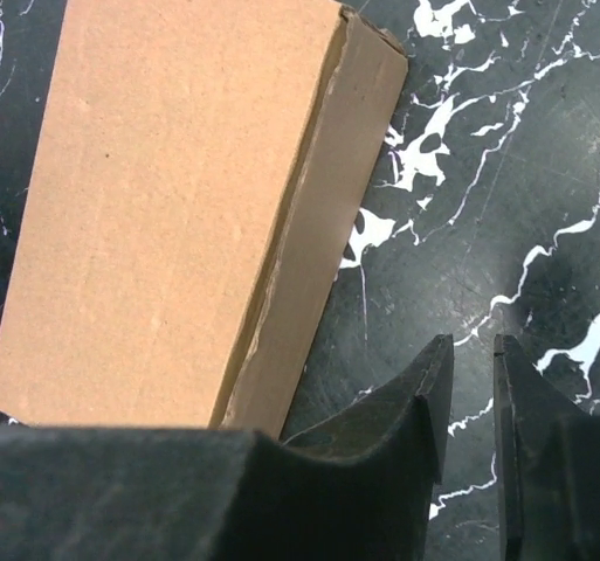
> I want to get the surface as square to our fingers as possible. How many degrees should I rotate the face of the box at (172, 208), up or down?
turn it down by 42 degrees
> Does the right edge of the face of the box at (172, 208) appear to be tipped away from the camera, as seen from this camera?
no
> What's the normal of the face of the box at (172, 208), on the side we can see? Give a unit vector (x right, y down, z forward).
x=-0.53, y=0.13, z=-0.84
